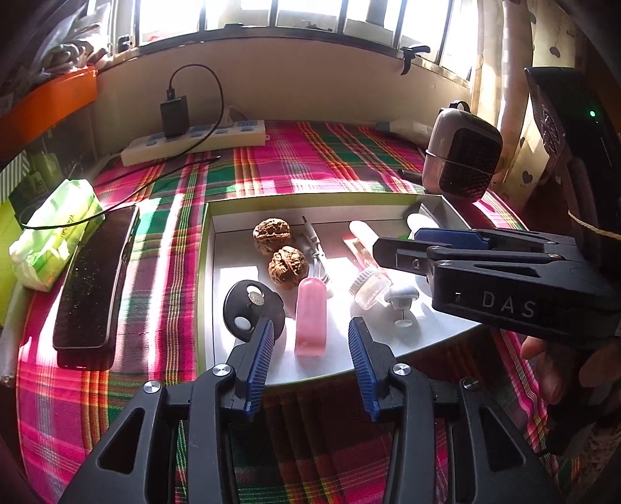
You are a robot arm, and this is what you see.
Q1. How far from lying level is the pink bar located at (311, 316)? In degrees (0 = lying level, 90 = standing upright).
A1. 7 degrees

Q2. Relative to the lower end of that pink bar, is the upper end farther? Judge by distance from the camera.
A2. yep

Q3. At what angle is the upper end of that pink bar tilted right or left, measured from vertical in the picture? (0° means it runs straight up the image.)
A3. 2 degrees right

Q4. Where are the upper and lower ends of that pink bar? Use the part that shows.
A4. (313, 277) and (309, 356)

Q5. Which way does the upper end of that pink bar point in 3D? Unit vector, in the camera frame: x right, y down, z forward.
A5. x=0.04, y=-0.81, z=0.59

